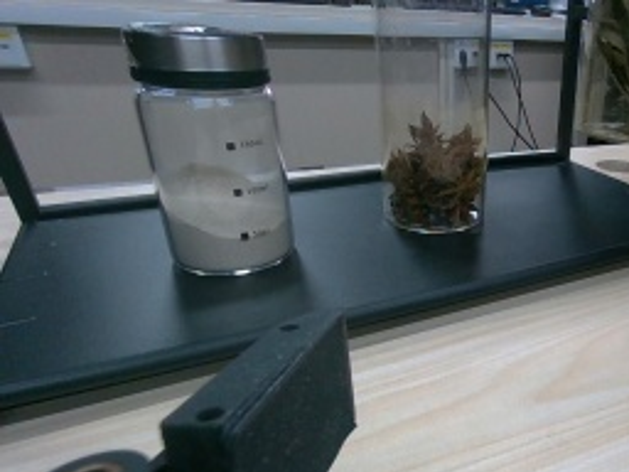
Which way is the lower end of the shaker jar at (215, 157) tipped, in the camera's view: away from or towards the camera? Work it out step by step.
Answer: Ends: lower (241, 274); upper (185, 25)
Axis, upper to lower (right, down, forward): x=0.12, y=0.94, z=0.33
Result: Away
